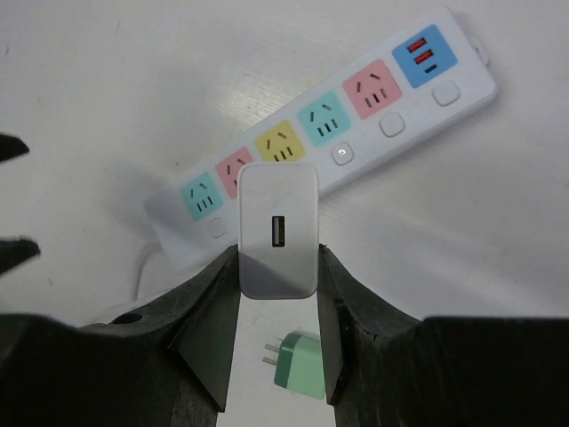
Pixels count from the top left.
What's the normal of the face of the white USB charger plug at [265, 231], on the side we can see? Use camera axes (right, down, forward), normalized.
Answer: x=0.01, y=0.13, z=-0.99
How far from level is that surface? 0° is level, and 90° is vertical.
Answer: 20 degrees
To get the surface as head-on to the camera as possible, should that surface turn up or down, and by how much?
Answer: turn it 10 degrees up
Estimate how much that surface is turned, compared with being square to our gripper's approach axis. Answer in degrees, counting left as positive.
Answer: -3
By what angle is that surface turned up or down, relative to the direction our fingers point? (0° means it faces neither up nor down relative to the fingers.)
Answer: 43 degrees up
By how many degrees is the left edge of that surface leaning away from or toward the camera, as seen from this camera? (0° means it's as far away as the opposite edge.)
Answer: 3 degrees away
